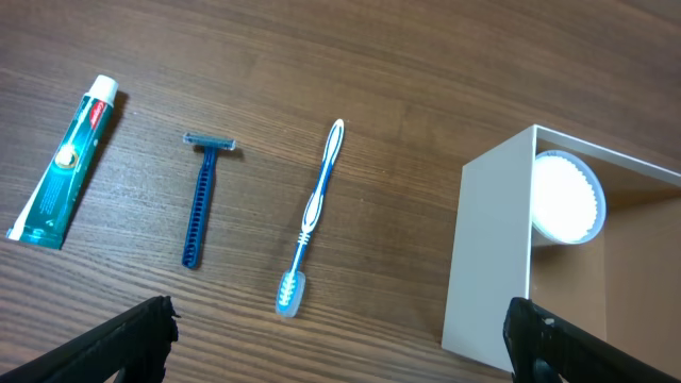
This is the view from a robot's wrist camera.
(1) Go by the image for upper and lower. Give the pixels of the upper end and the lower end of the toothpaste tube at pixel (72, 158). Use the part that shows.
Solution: (110, 78) and (31, 244)
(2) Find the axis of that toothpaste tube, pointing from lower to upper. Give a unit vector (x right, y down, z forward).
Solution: x=0.28, y=-0.94, z=0.21
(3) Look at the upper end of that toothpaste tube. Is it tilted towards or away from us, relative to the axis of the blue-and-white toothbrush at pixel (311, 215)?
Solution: towards us
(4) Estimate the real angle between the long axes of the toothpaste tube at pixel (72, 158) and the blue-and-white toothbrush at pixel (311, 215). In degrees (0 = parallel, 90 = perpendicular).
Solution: 12°
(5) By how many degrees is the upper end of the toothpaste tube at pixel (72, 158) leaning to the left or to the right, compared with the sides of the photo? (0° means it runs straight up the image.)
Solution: 25° to the right
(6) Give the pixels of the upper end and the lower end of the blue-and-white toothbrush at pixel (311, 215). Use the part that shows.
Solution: (340, 119) and (281, 316)
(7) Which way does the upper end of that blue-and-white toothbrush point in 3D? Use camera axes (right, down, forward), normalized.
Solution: x=0.24, y=-0.88, z=0.41
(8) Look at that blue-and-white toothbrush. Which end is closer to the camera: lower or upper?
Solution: the lower end
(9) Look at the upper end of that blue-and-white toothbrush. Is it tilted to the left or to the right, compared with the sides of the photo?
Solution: to the right
